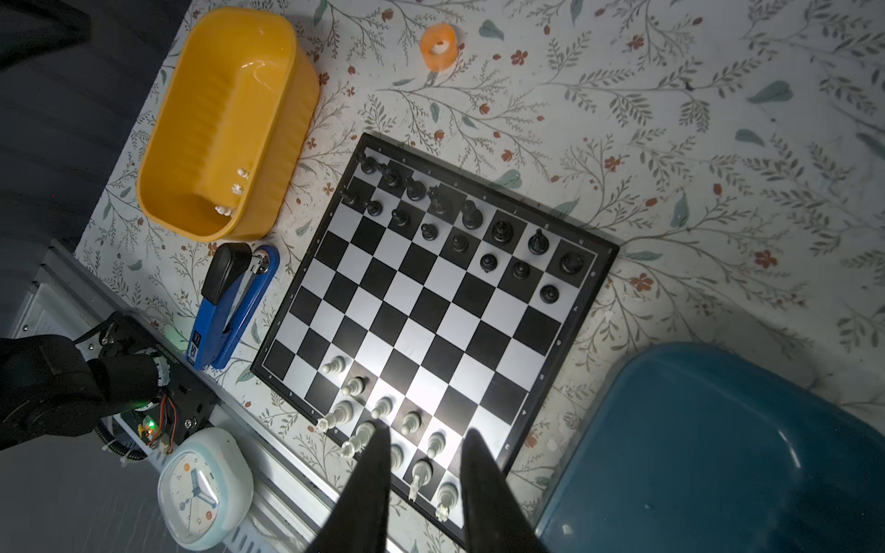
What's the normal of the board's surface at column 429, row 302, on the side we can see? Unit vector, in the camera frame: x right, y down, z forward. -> (-0.22, -0.10, -0.97)
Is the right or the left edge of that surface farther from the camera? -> Left.
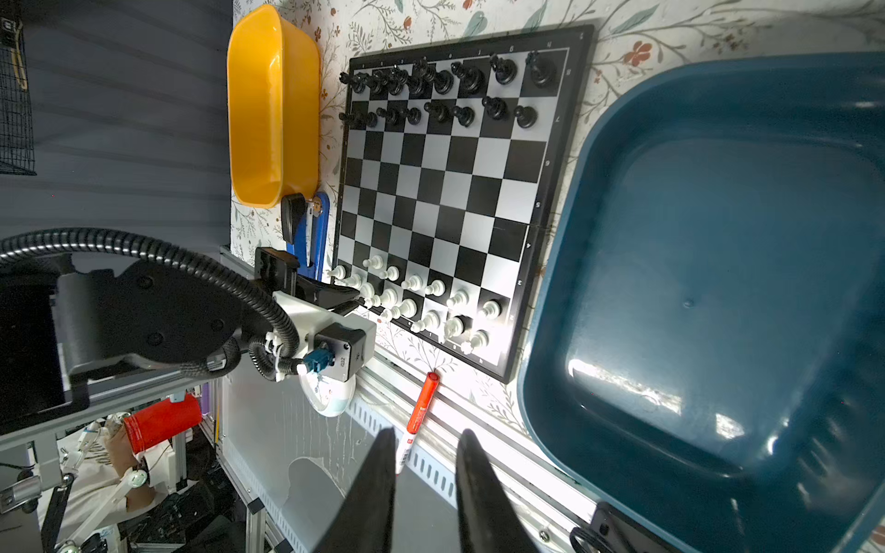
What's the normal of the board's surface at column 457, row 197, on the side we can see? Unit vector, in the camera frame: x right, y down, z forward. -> (-0.57, 0.11, -0.82)
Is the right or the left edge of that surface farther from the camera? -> Left.
